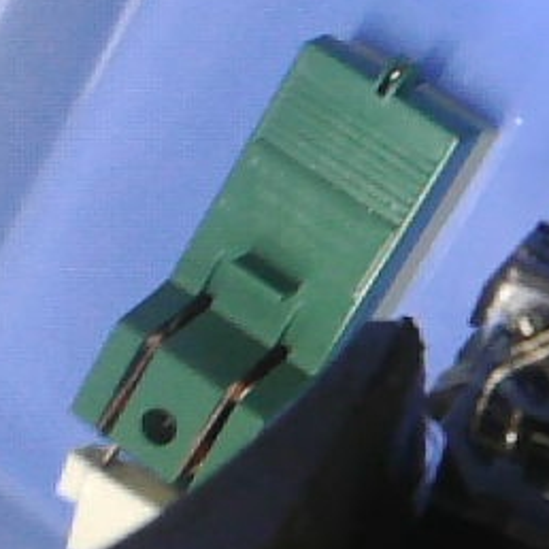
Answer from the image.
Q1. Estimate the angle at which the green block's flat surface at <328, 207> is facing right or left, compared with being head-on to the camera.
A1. left by 21 degrees

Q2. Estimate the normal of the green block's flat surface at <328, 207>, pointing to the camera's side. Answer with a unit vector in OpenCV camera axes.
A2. x=-0.40, y=0.17, z=-0.90

